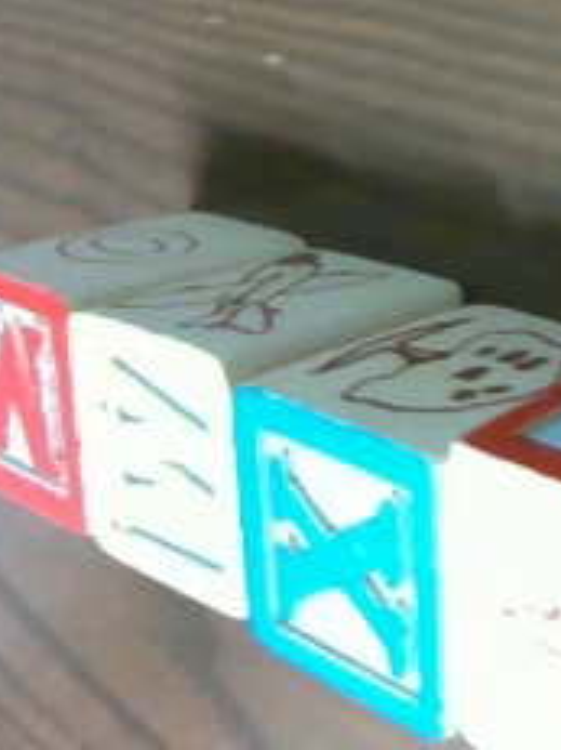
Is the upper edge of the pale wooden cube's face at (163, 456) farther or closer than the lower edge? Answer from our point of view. closer
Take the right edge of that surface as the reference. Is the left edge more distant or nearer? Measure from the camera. more distant
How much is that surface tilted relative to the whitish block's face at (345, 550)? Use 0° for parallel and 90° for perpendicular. 1°
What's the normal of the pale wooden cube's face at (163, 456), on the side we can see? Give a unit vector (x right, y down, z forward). x=-0.82, y=0.26, z=-0.51
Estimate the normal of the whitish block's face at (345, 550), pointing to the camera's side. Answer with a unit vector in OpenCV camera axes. x=-0.82, y=0.28, z=-0.51
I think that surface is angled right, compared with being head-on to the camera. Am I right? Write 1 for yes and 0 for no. 0
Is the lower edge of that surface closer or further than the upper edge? further
